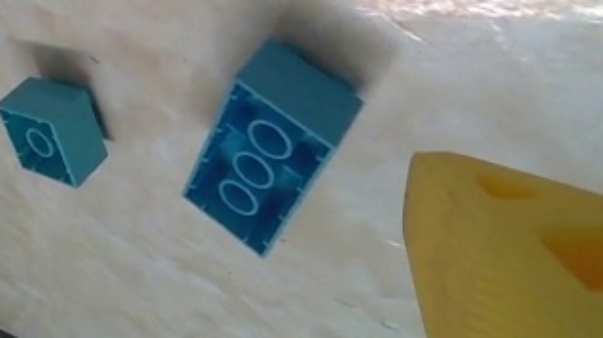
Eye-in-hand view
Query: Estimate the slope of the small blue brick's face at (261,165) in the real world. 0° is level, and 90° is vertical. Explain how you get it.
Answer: Normal (right, down, forward): x=-0.46, y=0.65, z=-0.60
Up: x=-0.46, y=0.66, z=-0.60
Result: 1 degree
